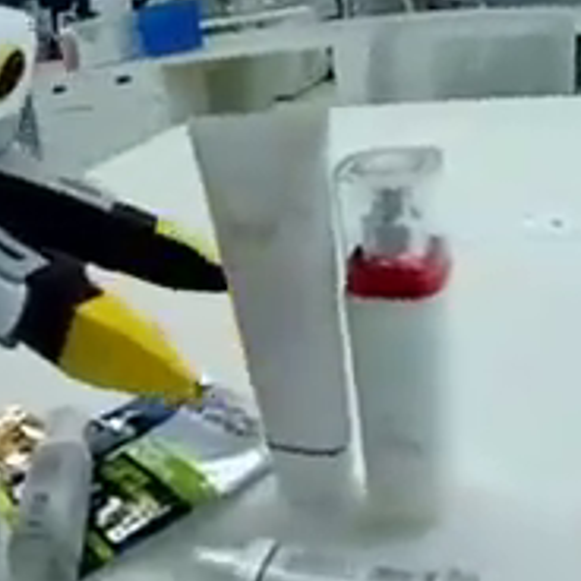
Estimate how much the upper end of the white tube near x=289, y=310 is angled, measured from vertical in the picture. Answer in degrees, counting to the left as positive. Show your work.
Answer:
Ends: upper x=252, y=109; lower x=326, y=510
Result: 10
